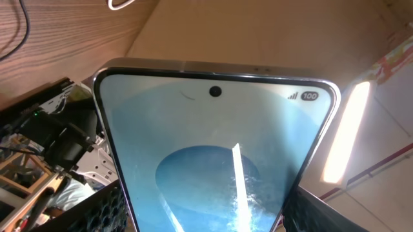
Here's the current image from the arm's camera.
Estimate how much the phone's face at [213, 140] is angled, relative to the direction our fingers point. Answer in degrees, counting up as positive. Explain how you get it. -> Normal (right, down, forward): x=-0.01, y=0.53, z=-0.85
Fingers: x=0.01, y=-0.44, z=0.90
Result: -6
